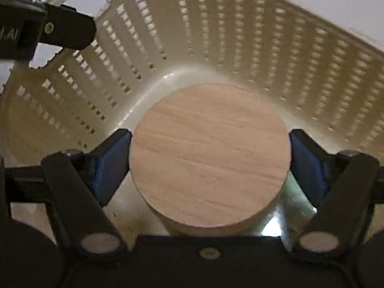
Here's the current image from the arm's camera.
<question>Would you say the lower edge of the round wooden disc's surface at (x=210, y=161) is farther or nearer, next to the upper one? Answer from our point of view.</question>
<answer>Nearer.</answer>
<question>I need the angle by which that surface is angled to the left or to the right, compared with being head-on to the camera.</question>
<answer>Left by 5 deg.</answer>
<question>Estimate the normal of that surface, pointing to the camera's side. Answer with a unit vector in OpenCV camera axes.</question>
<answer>(-0.12, -0.43, -0.89)</answer>
